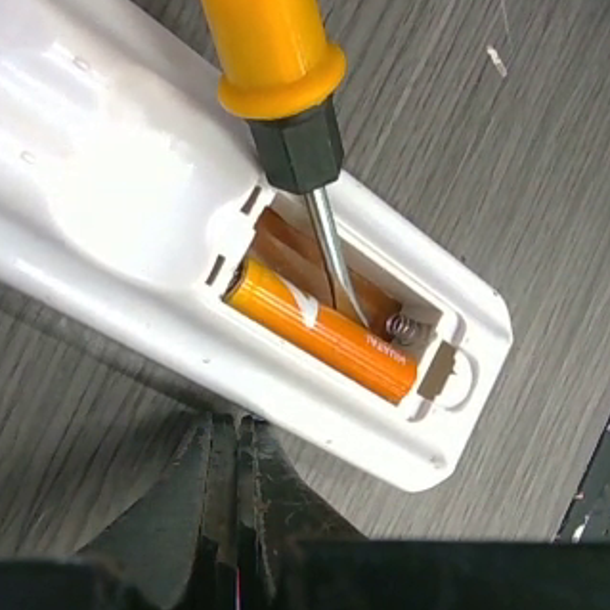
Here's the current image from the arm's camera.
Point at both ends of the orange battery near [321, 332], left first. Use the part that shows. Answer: [234, 277] and [410, 389]
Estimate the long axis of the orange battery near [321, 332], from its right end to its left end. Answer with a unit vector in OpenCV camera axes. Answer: [-0.72, -0.47, -0.52]
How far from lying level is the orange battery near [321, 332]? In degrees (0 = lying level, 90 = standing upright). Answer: 2°.
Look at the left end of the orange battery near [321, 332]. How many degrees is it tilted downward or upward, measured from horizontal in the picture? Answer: Up by 32°.
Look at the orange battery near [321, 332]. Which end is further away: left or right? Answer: Right.
